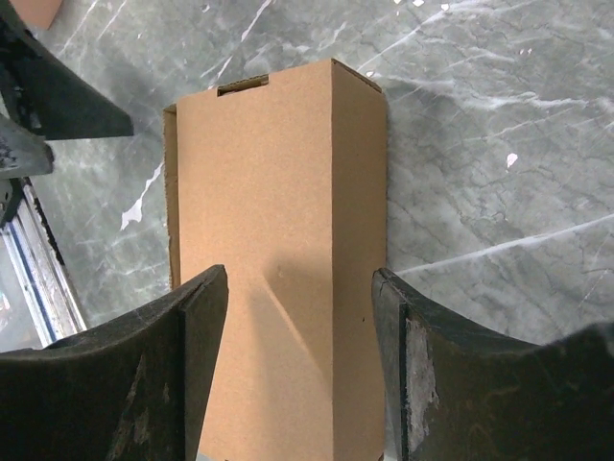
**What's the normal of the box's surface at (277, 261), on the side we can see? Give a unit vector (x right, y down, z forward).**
[-0.54, 0.05, -0.84]

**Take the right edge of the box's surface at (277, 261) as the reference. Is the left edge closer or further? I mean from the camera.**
Further.

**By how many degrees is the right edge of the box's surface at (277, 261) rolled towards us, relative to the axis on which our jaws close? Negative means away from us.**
32

